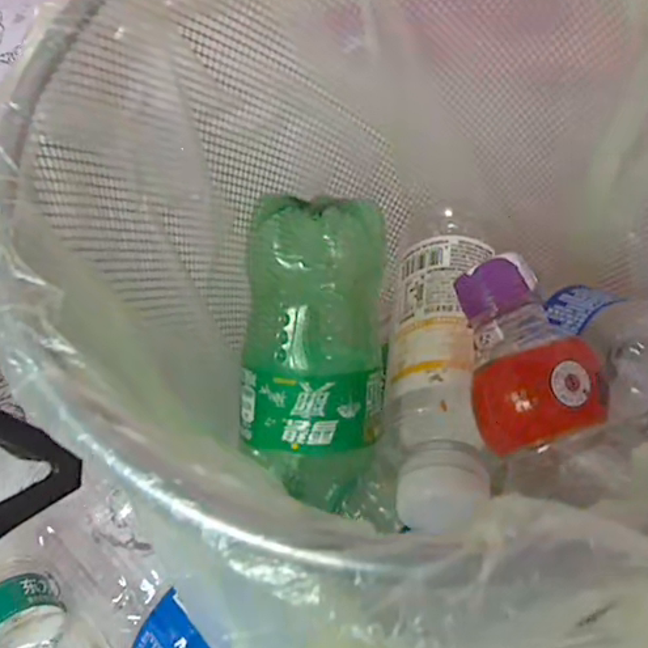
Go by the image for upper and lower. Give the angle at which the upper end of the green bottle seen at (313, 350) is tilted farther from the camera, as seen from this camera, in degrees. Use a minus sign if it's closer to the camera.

-2

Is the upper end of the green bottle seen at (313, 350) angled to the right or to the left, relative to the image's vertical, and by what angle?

0°

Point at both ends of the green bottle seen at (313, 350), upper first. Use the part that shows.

(313, 197) and (312, 511)

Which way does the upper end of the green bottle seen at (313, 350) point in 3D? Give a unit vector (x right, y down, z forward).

[0.00, -1.00, 0.00]

